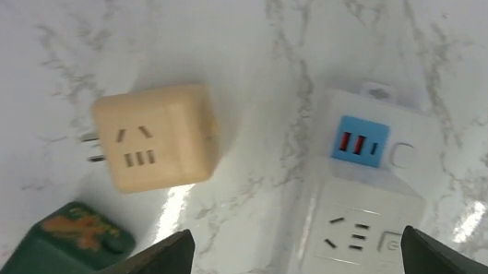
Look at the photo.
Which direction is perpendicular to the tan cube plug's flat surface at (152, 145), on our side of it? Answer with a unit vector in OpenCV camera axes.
(-0.04, 0.16, -0.99)

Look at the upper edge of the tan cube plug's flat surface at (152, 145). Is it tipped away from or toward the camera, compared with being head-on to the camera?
toward the camera

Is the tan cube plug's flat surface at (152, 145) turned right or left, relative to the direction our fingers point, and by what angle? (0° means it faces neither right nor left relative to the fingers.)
7 deg right

